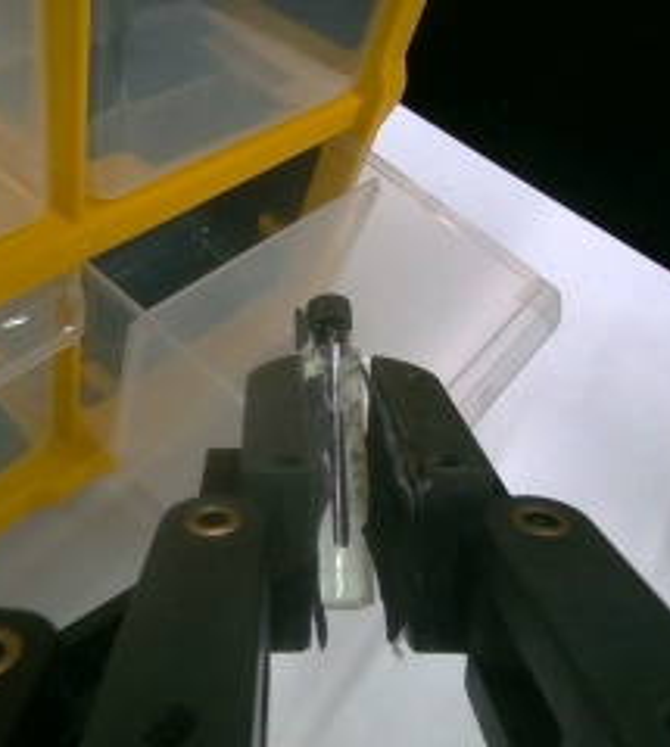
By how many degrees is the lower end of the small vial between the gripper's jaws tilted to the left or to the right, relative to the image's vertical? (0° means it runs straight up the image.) 4° to the right
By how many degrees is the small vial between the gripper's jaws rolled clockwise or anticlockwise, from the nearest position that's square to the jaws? 2° anticlockwise
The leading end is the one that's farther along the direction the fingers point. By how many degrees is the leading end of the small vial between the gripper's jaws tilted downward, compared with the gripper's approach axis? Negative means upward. -47
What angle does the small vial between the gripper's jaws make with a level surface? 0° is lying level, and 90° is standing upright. 13°
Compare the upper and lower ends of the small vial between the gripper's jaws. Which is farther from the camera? The upper end
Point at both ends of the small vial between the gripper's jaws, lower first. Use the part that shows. (350, 608) and (327, 296)
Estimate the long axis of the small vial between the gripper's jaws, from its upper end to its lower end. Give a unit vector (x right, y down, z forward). (0.07, 0.91, -0.42)
